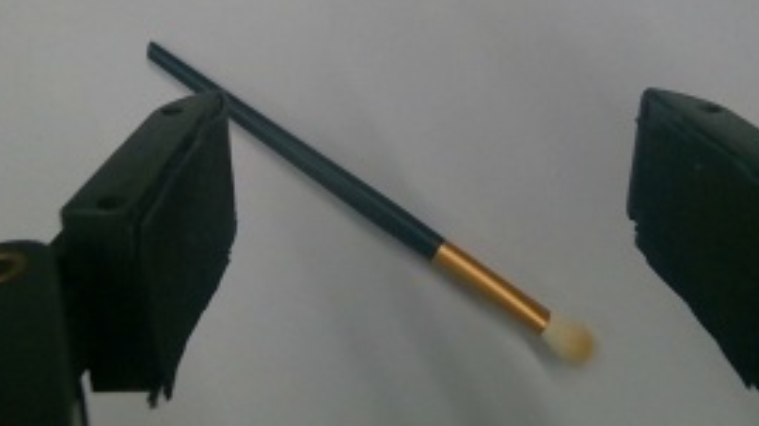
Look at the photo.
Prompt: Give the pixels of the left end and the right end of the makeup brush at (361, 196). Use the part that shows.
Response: (148, 46) and (589, 356)

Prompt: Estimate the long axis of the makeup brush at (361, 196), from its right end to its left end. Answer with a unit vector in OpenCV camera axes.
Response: [-0.82, -0.56, 0.11]

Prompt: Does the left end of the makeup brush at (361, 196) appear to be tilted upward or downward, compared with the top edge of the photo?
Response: Upward

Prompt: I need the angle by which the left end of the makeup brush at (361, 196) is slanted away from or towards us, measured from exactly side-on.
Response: Away from us by 10°

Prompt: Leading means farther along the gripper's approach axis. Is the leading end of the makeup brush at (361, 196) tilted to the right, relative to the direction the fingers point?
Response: No

